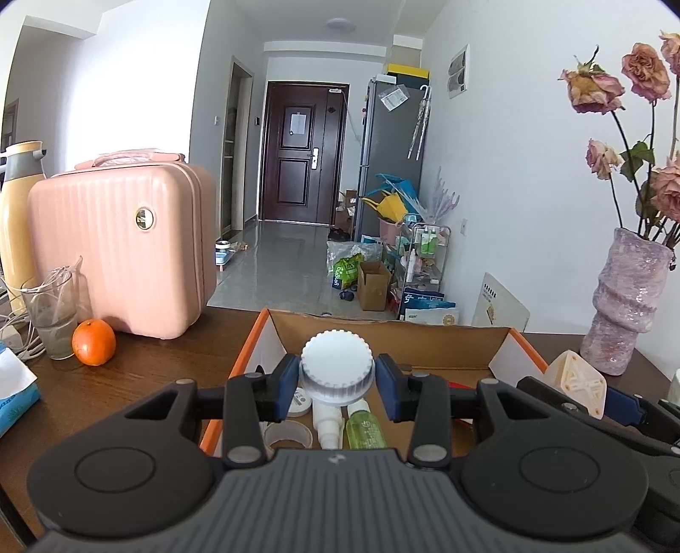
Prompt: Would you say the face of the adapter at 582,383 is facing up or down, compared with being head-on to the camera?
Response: up

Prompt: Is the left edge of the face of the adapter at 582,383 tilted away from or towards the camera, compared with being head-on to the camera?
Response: towards

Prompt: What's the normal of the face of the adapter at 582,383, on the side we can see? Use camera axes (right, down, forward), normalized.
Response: (0.17, -0.75, -0.64)

